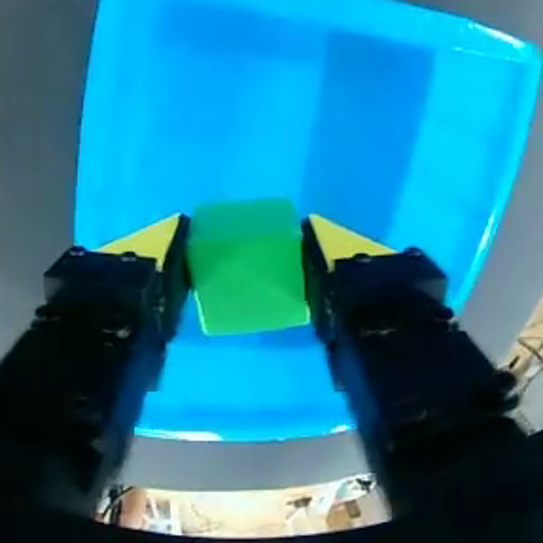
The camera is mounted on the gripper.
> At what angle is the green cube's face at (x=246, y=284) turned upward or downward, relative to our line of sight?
20° down
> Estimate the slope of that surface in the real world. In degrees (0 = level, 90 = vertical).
19°
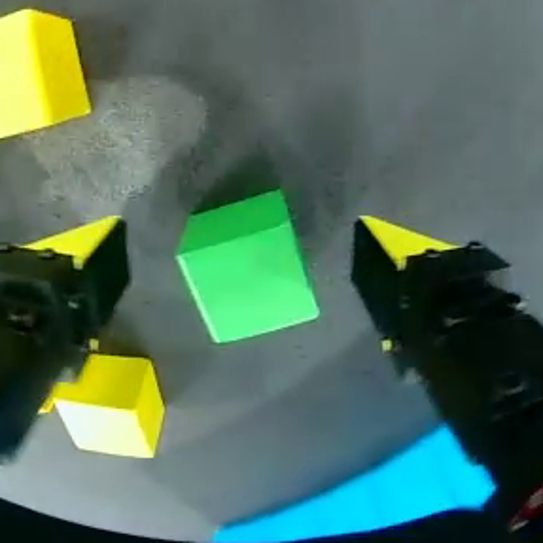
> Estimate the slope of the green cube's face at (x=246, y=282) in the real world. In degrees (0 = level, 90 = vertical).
2°
